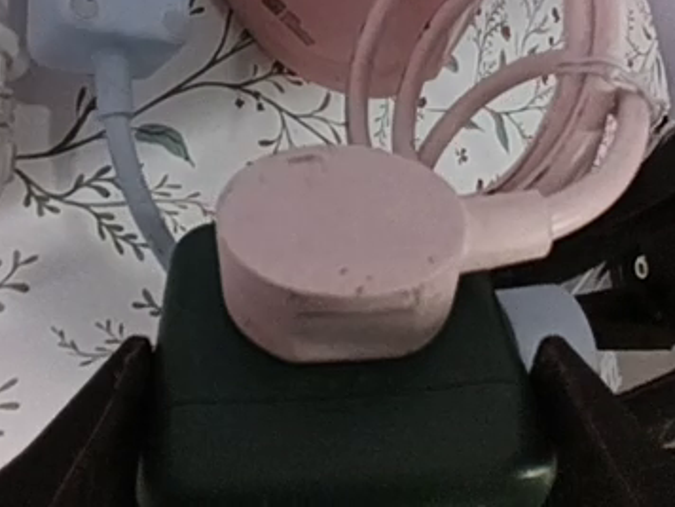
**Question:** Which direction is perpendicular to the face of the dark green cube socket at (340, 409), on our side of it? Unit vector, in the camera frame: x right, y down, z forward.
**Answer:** x=0.06, y=-0.65, z=-0.76

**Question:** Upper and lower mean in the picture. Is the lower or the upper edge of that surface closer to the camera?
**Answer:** The lower edge.

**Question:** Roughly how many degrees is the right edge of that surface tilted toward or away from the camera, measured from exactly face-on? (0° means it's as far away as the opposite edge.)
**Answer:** Away from the camera by 4 deg.

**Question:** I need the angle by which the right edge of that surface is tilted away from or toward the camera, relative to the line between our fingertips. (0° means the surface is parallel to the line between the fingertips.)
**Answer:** Away from the camera by 4 deg.

